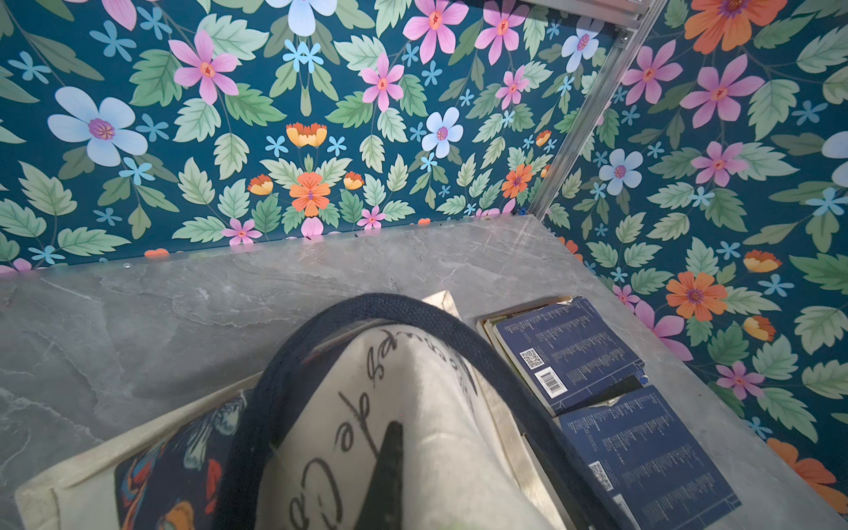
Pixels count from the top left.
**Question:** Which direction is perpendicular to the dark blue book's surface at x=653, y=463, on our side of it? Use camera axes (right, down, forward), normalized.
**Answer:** x=0.24, y=-0.65, z=-0.72

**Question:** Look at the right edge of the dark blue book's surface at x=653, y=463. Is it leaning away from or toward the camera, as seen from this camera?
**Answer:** Away from the camera

